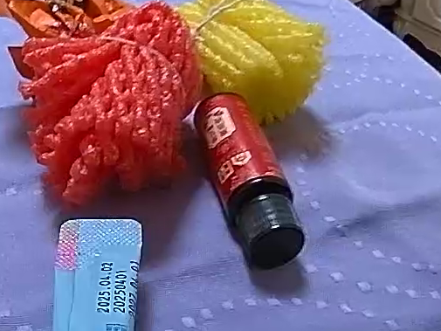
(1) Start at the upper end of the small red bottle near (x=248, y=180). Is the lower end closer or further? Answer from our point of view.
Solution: Closer.
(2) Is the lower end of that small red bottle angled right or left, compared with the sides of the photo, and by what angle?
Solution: 22° right.
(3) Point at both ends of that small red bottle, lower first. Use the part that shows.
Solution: (x=280, y=266) and (x=213, y=96)
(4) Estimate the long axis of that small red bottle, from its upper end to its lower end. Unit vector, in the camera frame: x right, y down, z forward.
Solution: (0.26, 0.71, -0.65)
